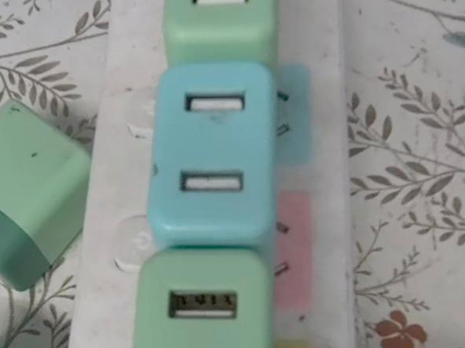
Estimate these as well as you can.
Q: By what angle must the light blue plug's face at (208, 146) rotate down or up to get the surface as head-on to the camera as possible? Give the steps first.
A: Normal (right, down, forward): (-0.02, -0.54, -0.84)
Result: Turn it 35 degrees down
